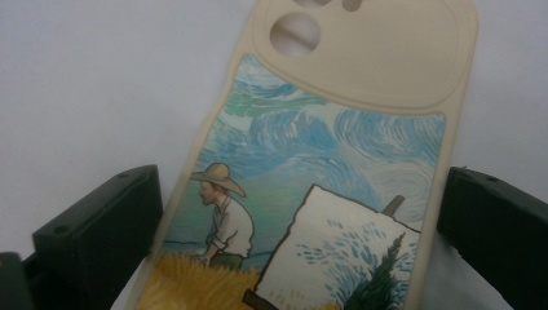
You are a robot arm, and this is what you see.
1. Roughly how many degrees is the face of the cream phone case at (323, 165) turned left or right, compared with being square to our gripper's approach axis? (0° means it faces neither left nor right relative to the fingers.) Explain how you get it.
Normal (right, down, forward): [-0.03, -0.24, -0.97]
Fingers: [-0.01, -0.31, 0.95]
Result: left by 2°
